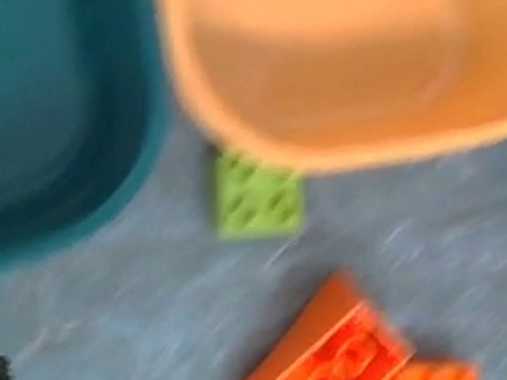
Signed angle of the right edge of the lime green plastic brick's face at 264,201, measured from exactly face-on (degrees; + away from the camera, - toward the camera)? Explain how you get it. Normal (right, down, forward): (0.33, 0.03, -0.94)
Result: 20
